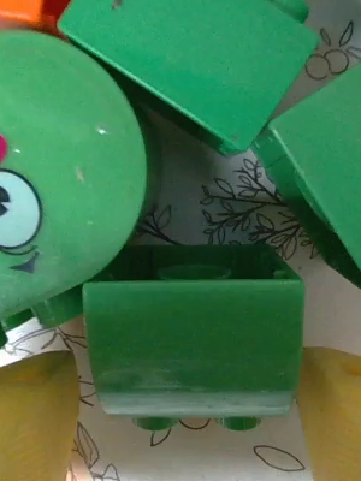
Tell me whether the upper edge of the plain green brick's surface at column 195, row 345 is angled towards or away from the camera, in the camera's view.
towards
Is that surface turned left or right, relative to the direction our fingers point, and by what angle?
1 degree left
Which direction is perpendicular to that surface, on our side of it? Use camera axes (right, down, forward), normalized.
(-0.02, 0.41, -0.91)
